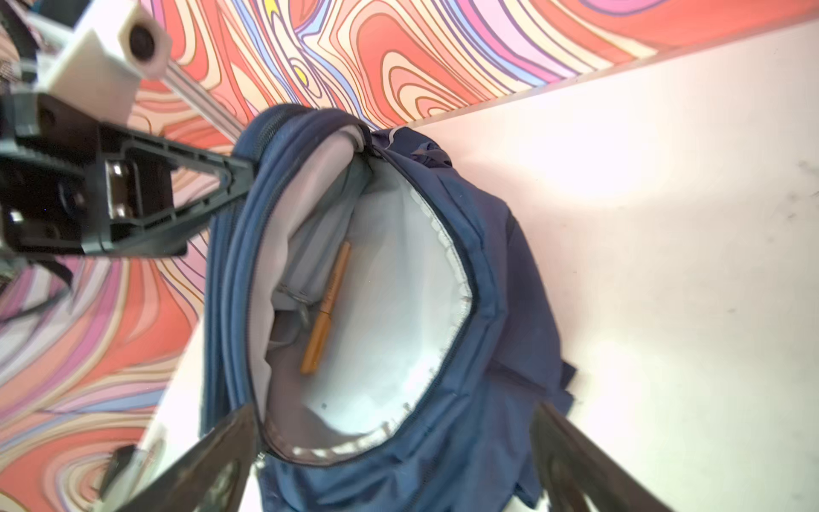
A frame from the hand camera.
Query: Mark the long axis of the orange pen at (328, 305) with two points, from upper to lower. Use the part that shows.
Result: (347, 241) and (307, 375)
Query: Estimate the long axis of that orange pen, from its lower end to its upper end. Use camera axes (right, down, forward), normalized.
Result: (0.21, -0.92, 0.34)
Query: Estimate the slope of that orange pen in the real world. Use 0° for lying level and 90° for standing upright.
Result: 4°
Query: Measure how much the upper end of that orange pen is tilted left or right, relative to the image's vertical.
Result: 17° right
